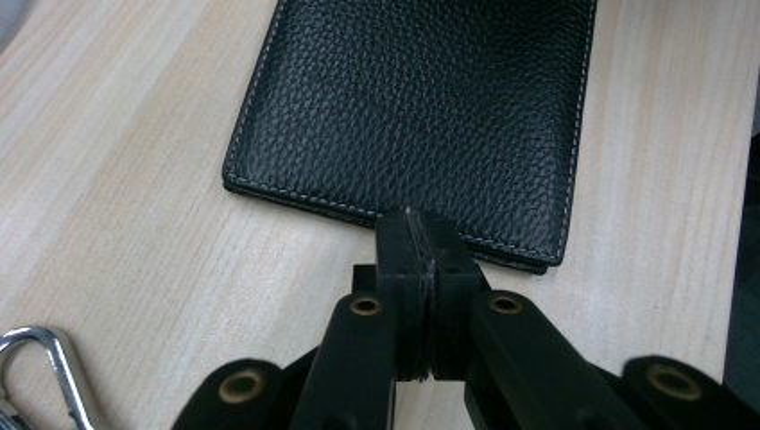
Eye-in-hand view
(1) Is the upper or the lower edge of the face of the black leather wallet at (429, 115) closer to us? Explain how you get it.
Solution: Normal (right, down, forward): [0.06, -0.27, -0.96]
Result: lower
